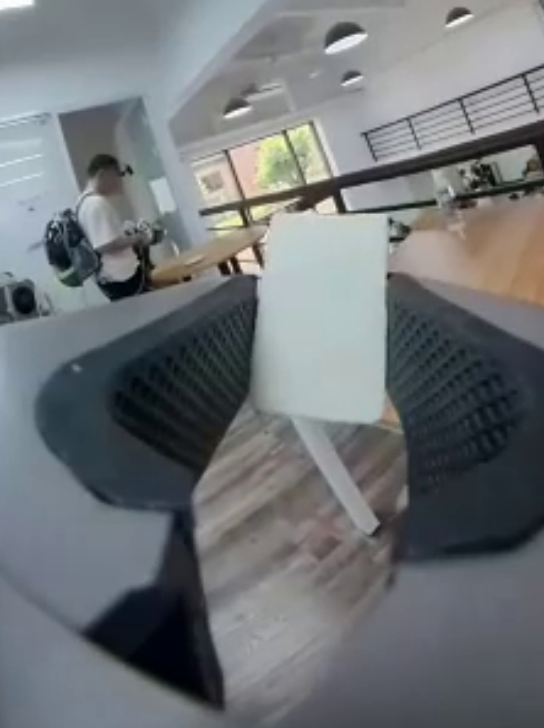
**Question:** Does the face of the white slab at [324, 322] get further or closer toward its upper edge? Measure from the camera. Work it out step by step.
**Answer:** Normal (right, down, forward): x=-0.22, y=0.26, z=-0.94
Result: Closer

